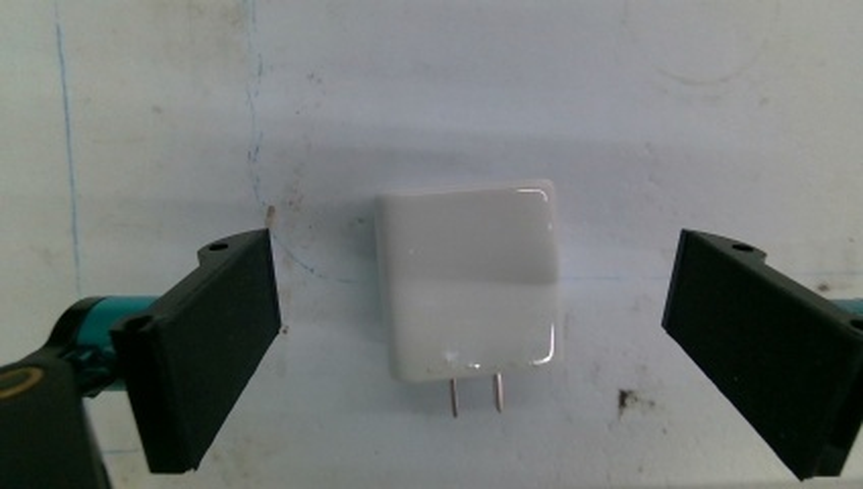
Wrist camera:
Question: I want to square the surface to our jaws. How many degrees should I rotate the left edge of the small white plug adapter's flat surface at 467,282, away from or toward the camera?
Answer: Turn it 1° away from the camera

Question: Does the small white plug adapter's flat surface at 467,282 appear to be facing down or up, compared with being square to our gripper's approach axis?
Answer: Up

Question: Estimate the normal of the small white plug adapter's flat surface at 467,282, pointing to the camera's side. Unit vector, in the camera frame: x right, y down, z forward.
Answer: (0.02, 0.06, -1.00)

